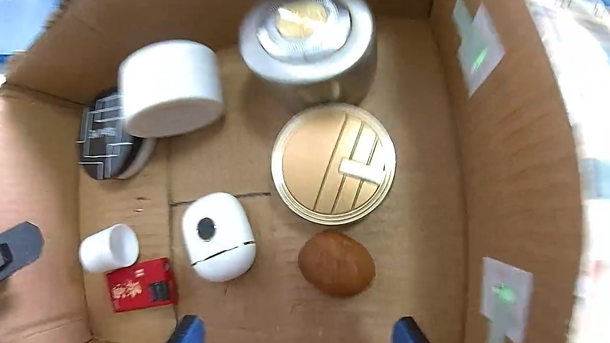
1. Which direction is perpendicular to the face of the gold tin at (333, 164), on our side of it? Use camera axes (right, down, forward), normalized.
x=-0.27, y=-0.16, z=-0.95
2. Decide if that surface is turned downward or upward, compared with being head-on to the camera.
Up.
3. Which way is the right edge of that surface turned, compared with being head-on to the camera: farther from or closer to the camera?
Closer.
